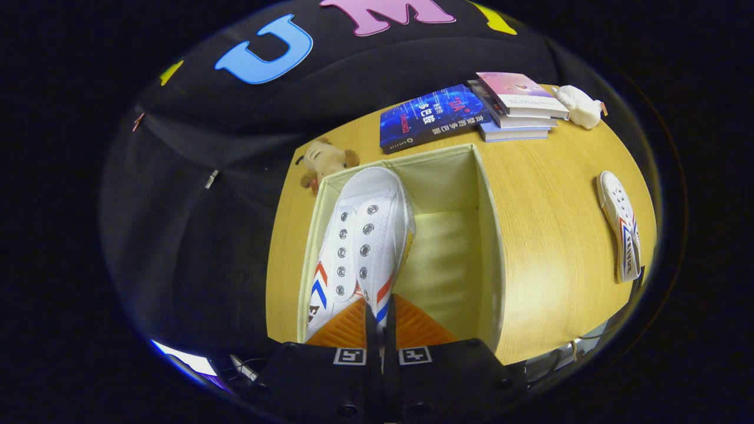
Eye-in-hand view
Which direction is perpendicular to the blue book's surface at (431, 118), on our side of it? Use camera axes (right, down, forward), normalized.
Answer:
x=-0.58, y=-0.37, z=-0.73
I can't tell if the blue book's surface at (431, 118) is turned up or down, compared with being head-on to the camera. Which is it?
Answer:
up
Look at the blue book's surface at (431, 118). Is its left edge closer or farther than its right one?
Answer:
farther
